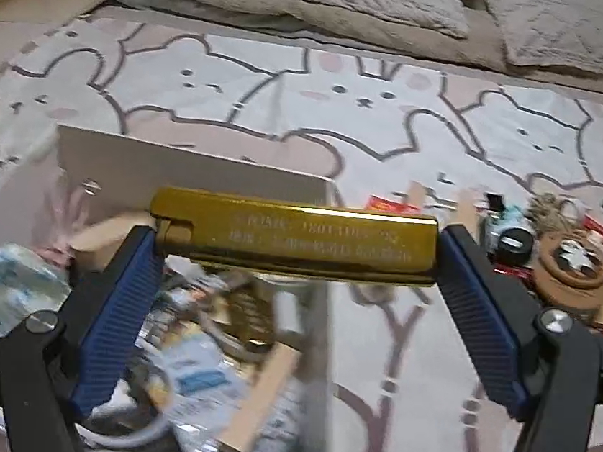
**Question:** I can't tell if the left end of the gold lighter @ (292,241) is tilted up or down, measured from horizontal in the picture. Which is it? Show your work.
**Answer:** Ends: left (148,215); right (437,257)
Result: up

